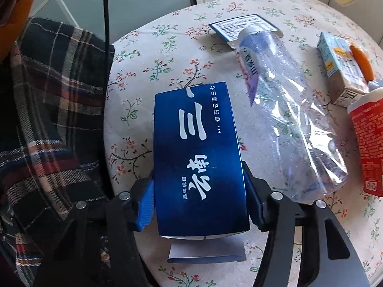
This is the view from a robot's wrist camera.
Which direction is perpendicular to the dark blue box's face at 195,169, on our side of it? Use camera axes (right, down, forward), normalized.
(-0.18, -0.30, -0.94)
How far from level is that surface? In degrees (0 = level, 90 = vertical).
1 degree
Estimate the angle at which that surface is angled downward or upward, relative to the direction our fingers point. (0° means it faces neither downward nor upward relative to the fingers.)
38 degrees upward
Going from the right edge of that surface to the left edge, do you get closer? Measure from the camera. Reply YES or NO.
NO
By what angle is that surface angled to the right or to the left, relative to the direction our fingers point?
9 degrees to the left
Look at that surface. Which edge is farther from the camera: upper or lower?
The upper edge
